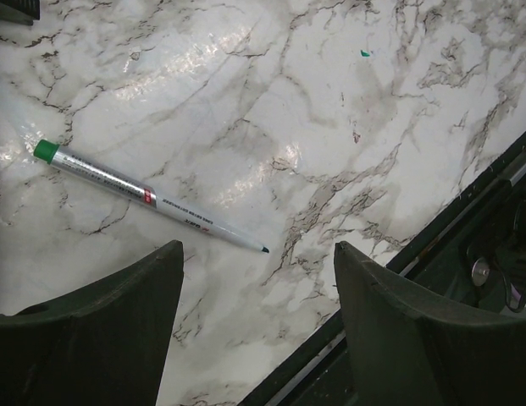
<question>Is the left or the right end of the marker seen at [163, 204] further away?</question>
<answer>the right end</answer>
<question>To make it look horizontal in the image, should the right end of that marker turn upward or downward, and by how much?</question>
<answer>turn it 24 degrees upward</answer>
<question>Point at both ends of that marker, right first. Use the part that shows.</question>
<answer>[269, 250] and [36, 147]</answer>
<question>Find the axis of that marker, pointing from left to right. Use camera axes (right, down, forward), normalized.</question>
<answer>[0.76, 0.41, 0.51]</answer>
